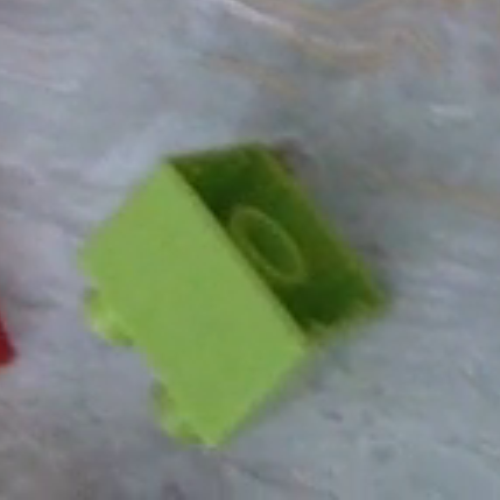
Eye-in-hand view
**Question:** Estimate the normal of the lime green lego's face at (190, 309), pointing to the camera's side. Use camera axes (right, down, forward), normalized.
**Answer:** (-0.42, 0.12, -0.90)

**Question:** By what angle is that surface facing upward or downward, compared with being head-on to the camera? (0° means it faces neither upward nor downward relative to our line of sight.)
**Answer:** 10° down

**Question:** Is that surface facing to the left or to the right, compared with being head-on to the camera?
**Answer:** left

